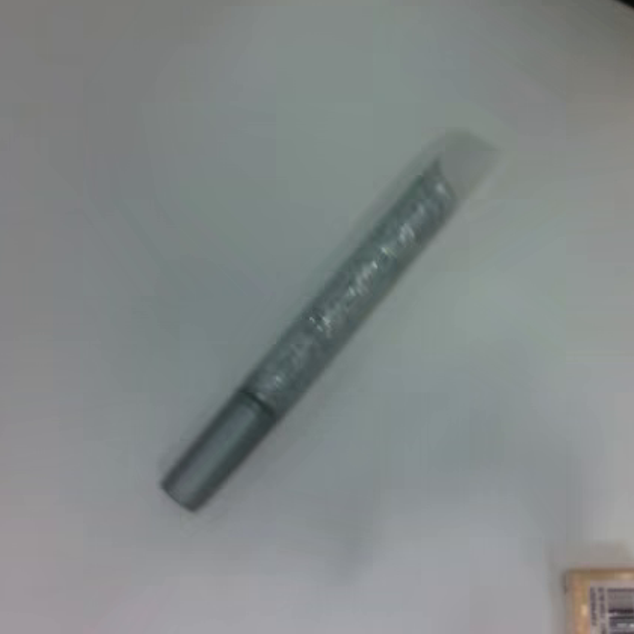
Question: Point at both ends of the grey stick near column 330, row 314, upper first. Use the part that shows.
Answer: column 473, row 131 and column 180, row 505

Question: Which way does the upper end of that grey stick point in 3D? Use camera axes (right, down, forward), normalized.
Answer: x=0.61, y=-0.77, z=0.19

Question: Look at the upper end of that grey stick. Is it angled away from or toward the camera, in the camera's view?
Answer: Away

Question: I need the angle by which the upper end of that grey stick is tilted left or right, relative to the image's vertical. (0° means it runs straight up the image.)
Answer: 38 degrees right

